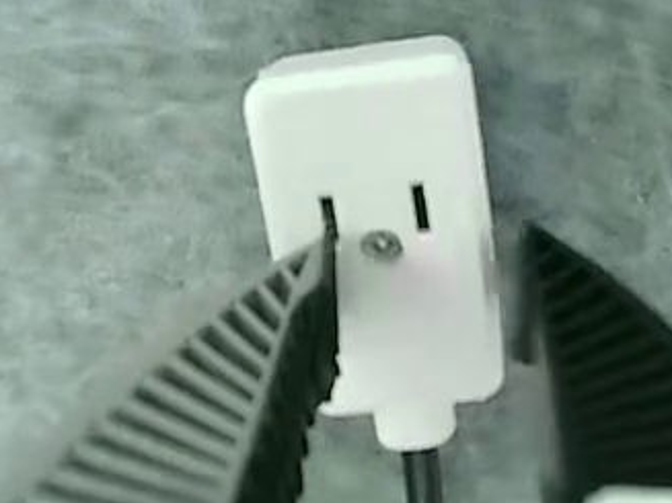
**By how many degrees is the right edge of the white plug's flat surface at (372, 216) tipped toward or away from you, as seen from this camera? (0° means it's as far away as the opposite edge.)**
toward by 5°

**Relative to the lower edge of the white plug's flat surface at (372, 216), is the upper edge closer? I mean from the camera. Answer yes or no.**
yes

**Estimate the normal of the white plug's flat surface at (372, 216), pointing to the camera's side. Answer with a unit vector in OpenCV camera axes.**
[-0.12, 0.34, -0.93]

